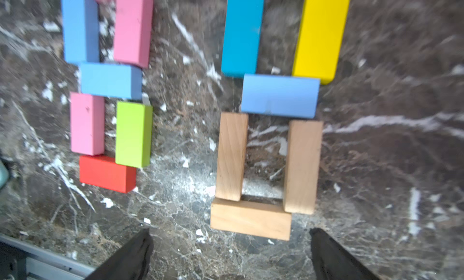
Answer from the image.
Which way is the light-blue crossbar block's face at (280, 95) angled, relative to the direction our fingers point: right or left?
Left

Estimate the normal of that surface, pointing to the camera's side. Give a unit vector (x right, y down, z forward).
(-0.21, 0.11, -0.97)

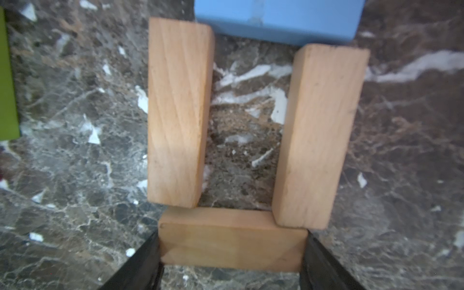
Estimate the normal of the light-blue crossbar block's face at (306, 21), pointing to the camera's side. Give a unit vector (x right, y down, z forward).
(-0.08, 0.25, -0.97)

